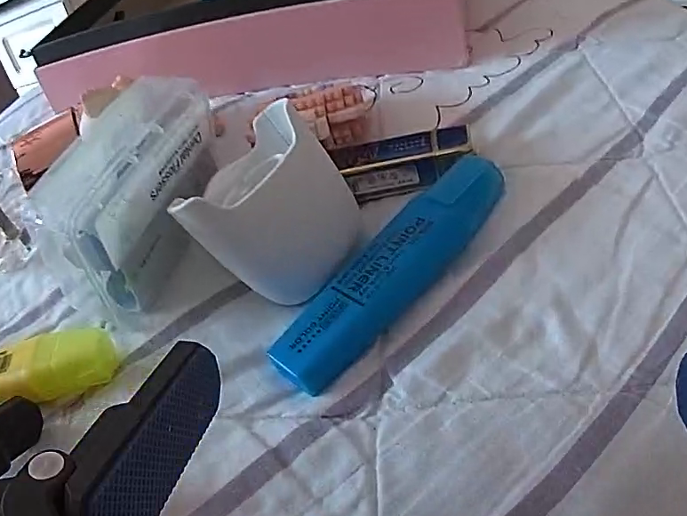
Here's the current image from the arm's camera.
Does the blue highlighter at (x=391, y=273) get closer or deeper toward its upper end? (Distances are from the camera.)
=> deeper
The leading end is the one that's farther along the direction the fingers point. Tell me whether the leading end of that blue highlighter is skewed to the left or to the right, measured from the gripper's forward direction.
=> to the right
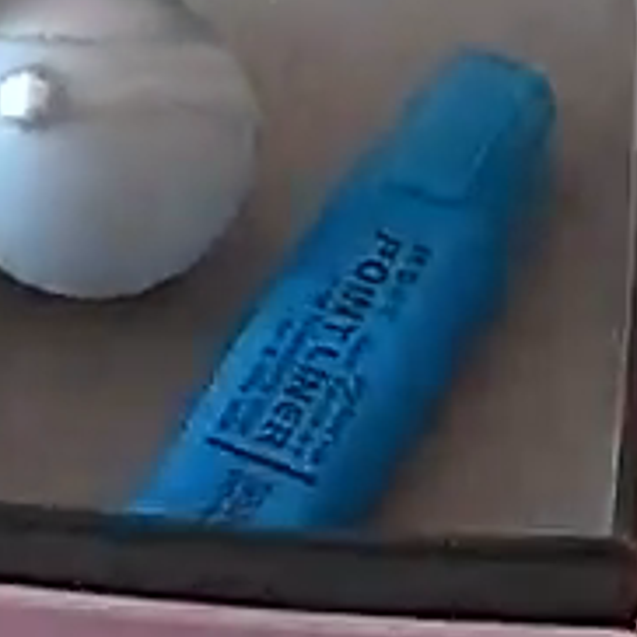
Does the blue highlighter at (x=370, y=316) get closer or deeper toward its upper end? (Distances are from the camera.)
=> deeper
